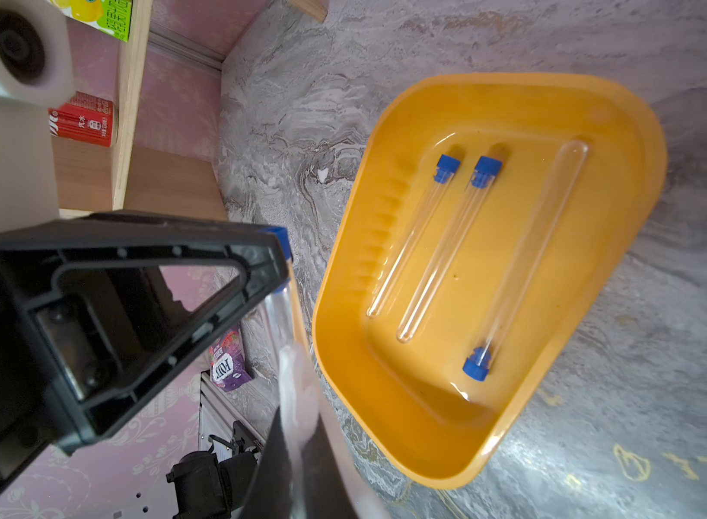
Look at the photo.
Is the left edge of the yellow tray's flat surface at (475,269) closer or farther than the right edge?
Farther

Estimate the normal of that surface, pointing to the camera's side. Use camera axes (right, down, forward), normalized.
(-0.66, -0.01, -0.75)

